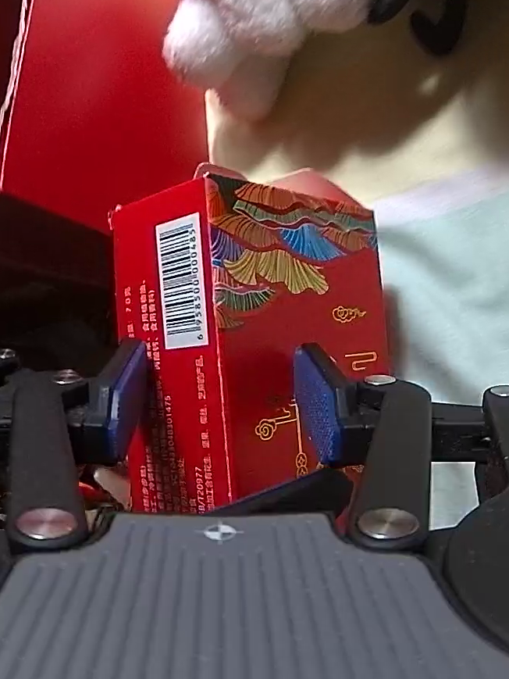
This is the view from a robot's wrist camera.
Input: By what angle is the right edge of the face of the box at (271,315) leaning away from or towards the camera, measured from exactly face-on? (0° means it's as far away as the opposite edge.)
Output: 48 degrees away from the camera.
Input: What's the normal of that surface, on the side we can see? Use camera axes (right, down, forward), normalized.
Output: [0.72, -0.05, -0.69]
